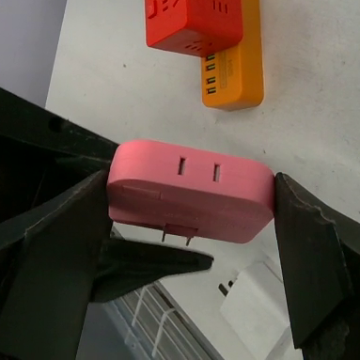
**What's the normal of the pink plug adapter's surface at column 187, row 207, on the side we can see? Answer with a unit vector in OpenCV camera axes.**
[-0.12, 0.86, -0.50]

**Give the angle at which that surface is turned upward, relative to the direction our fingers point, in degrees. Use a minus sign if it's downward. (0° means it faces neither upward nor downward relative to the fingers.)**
-2

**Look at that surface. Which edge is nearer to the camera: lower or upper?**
The upper edge

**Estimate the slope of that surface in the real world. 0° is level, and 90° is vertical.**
64 degrees

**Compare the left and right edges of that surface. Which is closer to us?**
The right edge

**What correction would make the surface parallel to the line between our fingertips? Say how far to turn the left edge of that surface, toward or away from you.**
Turn it 4 degrees toward me

